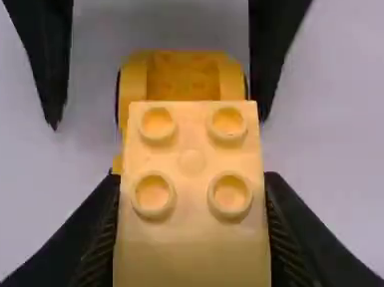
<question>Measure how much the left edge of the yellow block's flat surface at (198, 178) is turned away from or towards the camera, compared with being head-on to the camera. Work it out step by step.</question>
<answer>Normal (right, down, forward): [-0.02, -0.35, -0.94]
Result: 0 deg</answer>
